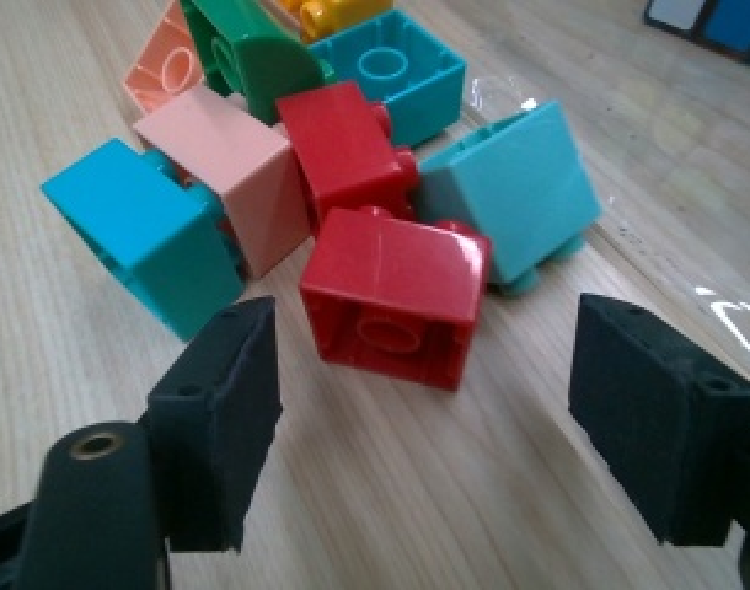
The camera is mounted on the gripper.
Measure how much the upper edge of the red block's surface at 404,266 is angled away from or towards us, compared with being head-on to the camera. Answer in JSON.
{"direction": "away", "degrees": 32}
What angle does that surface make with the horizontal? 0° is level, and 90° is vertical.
1 degree
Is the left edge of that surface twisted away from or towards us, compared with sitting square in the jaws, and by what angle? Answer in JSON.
{"direction": "away", "degrees": 2}
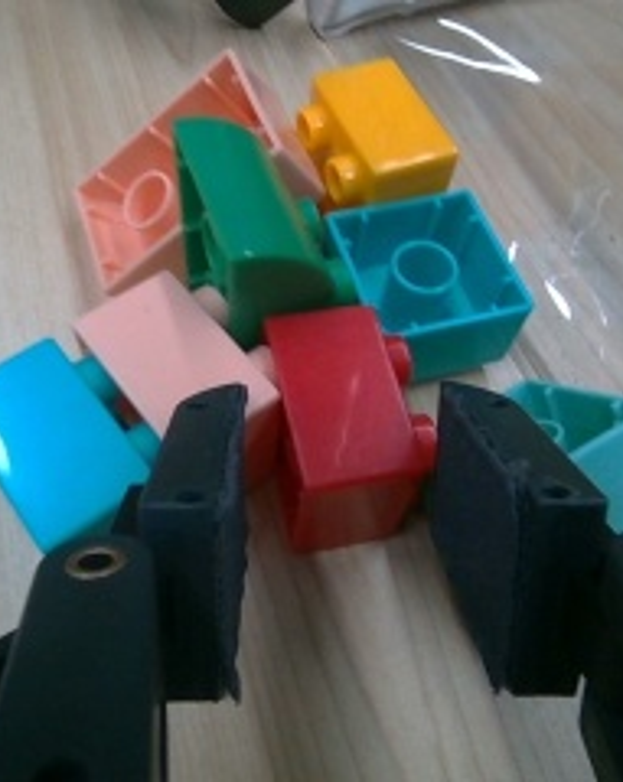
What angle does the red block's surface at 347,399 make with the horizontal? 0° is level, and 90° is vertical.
3 degrees
